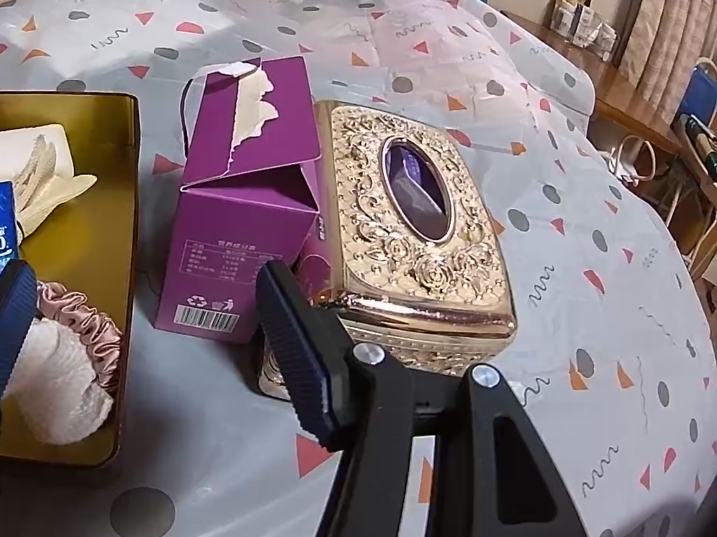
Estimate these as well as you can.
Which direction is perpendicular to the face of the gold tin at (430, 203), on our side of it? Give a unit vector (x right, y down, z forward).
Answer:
x=0.39, y=-0.58, z=-0.72
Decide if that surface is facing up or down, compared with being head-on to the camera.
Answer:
up
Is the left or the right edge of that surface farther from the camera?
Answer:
the right edge
